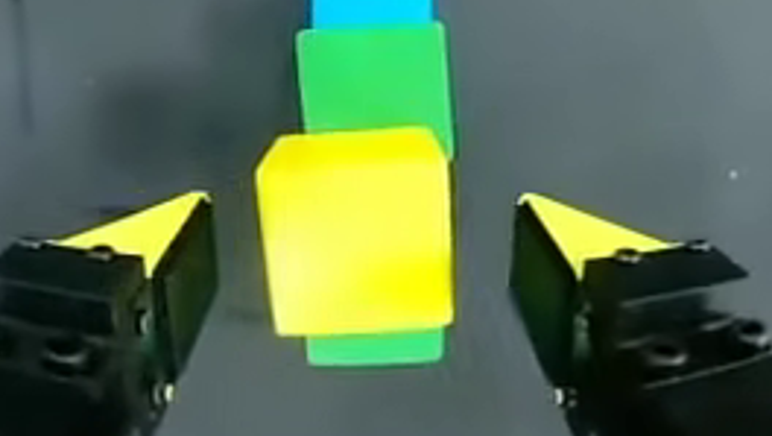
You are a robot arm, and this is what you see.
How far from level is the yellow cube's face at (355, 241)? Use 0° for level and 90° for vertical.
1 degree
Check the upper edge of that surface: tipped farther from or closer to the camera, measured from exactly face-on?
closer
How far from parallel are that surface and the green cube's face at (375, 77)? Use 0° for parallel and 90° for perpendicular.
2 degrees
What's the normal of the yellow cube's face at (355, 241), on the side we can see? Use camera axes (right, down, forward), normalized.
(0.04, 0.33, -0.94)
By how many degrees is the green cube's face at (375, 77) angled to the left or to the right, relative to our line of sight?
3 degrees right
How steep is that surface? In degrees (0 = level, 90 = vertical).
1 degree
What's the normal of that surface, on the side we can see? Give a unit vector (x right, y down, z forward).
(0.07, 0.30, -0.95)
